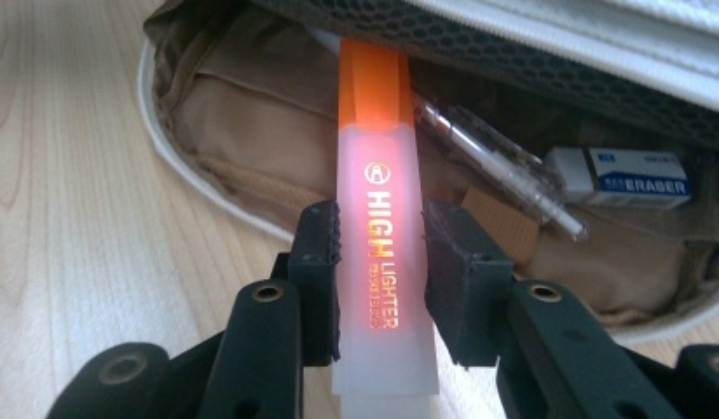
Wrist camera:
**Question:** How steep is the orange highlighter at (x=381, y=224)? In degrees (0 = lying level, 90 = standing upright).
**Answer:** 2°.

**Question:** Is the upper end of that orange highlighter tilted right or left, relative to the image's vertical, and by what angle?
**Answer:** Left by 3°.

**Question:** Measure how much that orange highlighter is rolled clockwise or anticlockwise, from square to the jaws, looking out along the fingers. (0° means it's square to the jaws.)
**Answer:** Anticlockwise by 1°.

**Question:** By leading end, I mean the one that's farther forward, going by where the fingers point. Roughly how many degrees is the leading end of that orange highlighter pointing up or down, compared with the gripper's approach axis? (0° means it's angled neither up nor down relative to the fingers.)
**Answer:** Up by 48°.

